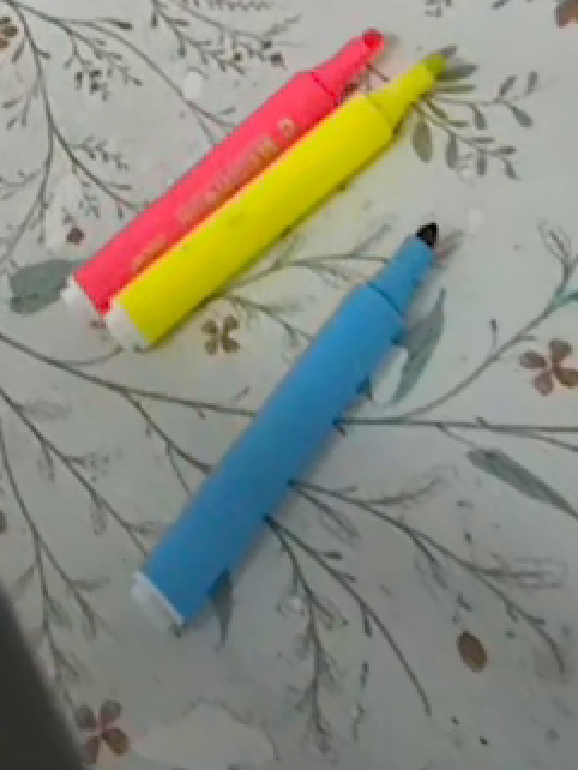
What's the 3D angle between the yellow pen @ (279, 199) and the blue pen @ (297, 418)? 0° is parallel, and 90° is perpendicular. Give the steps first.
Ends: left (116, 337); right (445, 58)
Axis, right to left (right, down, forward): [-0.77, 0.63, -0.12]
Other ends: upper (437, 231); lower (154, 610)
Other axis, lower to upper: [0.62, -0.75, 0.23]
Result: 13 deg
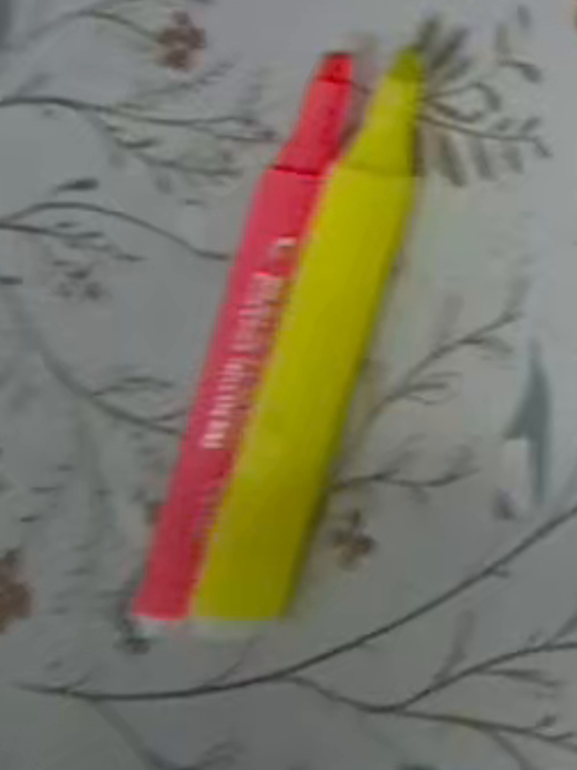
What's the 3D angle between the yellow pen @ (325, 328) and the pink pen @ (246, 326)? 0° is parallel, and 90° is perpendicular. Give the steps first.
Ends: lower (237, 626); upper (406, 55)
Axis, upper to lower (right, down, forward): [-0.17, 0.95, 0.27]
Other ends: upper (335, 53); lower (148, 626)
Other axis, lower to upper: [0.20, -0.96, -0.20]
Result: 4 deg
